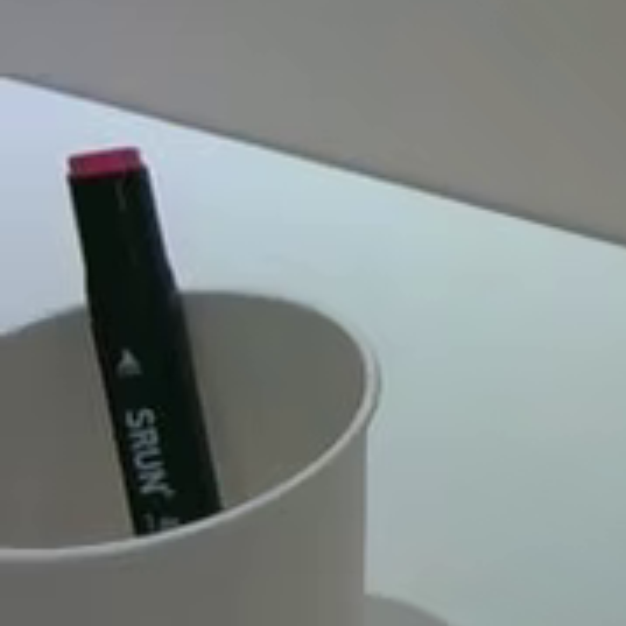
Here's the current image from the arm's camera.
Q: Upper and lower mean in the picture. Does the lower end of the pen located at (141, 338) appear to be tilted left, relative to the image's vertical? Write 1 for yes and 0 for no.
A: 0
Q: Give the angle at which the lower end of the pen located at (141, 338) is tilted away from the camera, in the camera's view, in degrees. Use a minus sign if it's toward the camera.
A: 2
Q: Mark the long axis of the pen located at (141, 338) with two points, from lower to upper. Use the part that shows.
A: (180, 525) and (102, 150)
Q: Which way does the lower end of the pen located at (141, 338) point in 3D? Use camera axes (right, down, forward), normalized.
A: x=0.20, y=0.98, z=0.04
